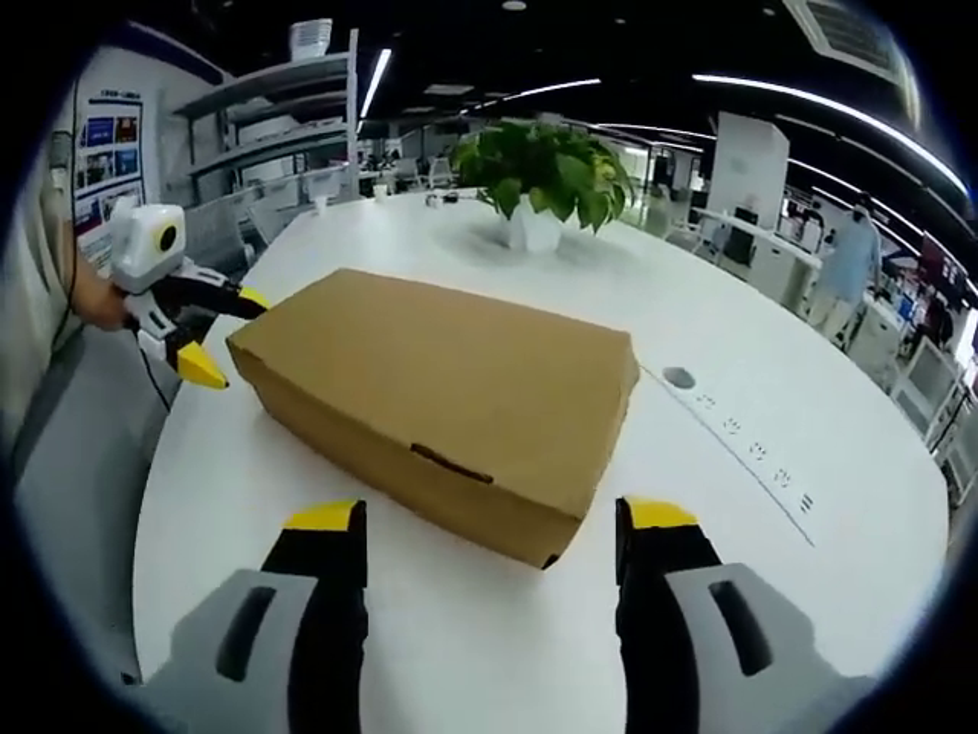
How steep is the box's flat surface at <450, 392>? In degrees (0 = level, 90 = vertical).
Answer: 1°.
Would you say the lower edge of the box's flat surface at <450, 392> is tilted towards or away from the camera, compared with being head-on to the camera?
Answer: Towards.
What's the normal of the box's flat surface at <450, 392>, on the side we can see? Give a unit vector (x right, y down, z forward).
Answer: (0.01, -0.79, -0.62)
